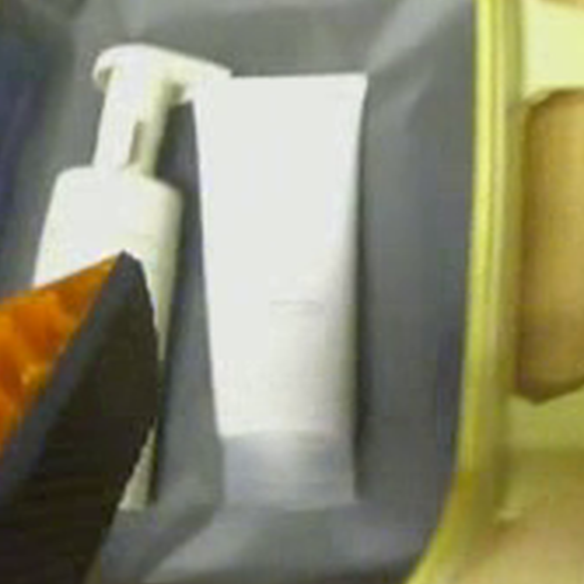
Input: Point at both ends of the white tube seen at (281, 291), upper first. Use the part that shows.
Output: (276, 74) and (291, 505)
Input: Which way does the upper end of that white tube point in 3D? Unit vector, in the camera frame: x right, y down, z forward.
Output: x=-0.02, y=-0.96, z=0.29
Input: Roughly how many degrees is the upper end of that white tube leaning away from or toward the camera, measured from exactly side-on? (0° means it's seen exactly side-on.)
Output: 18 degrees away from the camera
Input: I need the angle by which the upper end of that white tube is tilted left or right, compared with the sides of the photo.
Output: 2 degrees left
